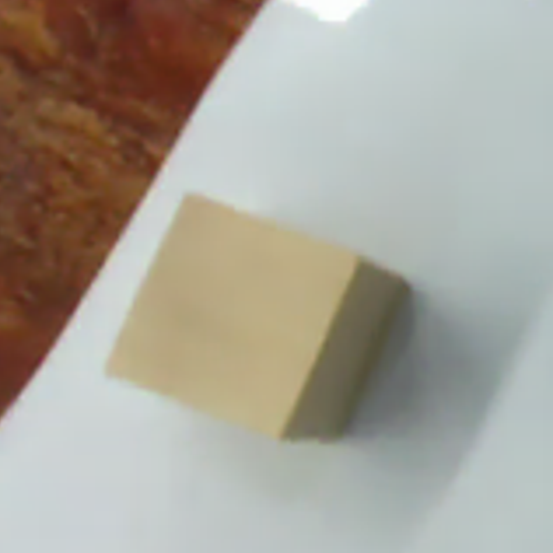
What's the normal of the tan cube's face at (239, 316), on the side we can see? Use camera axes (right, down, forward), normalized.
[-0.30, -0.08, -0.95]

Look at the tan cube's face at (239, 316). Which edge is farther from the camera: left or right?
Left

